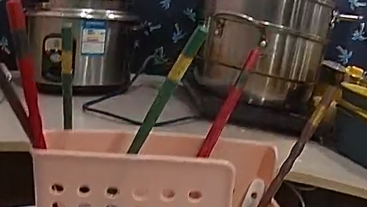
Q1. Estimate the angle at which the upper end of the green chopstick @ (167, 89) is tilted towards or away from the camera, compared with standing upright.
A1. Away from the camera by 2°

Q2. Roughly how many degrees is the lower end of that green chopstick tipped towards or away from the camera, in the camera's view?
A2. Away from the camera by 9°

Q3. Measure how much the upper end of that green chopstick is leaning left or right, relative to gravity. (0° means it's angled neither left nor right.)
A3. Right by 22°

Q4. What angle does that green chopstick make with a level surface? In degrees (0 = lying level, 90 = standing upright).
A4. 68°

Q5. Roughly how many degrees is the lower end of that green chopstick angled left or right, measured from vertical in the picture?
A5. Left by 30°

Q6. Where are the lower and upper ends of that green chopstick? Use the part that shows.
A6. (131, 154) and (205, 25)

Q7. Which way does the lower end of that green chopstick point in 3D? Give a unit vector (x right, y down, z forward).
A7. (-0.49, 0.86, 0.16)

